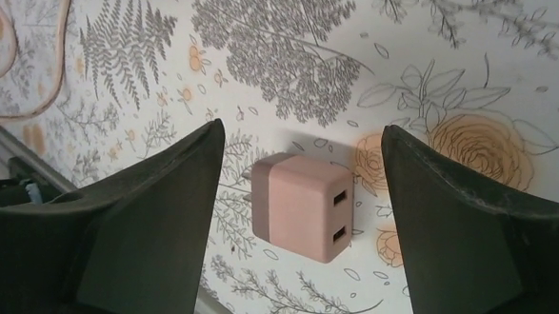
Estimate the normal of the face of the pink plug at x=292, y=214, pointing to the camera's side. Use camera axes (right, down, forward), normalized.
(-0.62, 0.25, -0.75)
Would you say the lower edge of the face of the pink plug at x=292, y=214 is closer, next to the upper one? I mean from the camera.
Nope.
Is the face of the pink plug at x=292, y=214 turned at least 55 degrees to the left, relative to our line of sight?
Nope.
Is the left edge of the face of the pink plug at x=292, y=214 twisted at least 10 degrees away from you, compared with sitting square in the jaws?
Yep.
